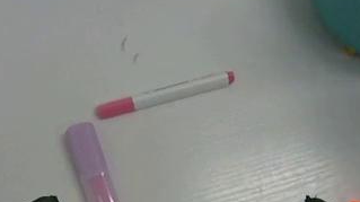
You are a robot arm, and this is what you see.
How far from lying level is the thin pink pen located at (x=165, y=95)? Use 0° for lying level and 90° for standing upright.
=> 0°
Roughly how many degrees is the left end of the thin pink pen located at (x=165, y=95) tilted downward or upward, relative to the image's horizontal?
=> Downward by 16°
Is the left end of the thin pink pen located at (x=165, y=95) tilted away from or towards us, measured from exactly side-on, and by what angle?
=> Towards us by 8°
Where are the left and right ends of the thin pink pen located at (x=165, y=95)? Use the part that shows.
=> (x=95, y=115) and (x=234, y=76)
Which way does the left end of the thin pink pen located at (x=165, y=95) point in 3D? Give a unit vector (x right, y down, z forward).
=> [-0.95, 0.27, -0.16]
